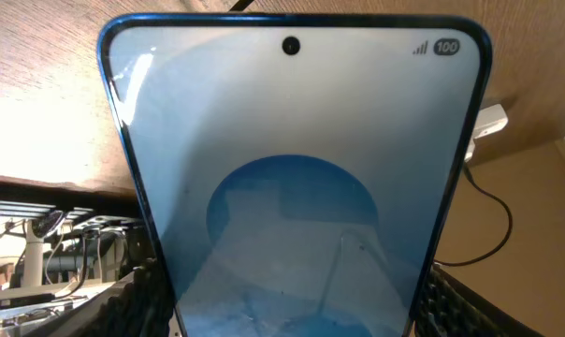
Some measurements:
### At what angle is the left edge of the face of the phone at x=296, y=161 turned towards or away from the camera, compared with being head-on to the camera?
4 deg away from the camera.

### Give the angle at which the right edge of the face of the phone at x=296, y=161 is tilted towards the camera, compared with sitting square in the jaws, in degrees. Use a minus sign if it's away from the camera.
3

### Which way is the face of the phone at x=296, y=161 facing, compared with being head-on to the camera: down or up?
Down.

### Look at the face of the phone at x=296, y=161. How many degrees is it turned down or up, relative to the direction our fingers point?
3 deg down.

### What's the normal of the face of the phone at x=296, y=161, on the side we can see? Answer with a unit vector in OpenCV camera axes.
x=-0.11, y=0.48, z=-0.87

